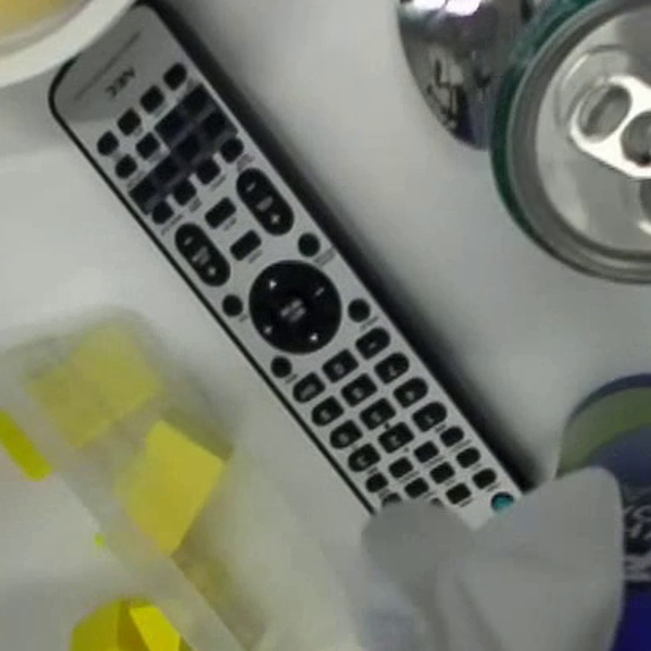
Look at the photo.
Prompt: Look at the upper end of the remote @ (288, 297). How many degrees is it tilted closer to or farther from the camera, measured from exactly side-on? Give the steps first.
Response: Ends: upper (88, 46); lower (474, 530)
Axis, lower to upper (right, down, forward): x=-0.63, y=-0.77, z=-0.08
Result: 3 deg closer

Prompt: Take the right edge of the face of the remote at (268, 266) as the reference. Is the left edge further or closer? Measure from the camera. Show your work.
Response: Normal (right, down, forward): x=-0.27, y=0.32, z=-0.91
Result: further

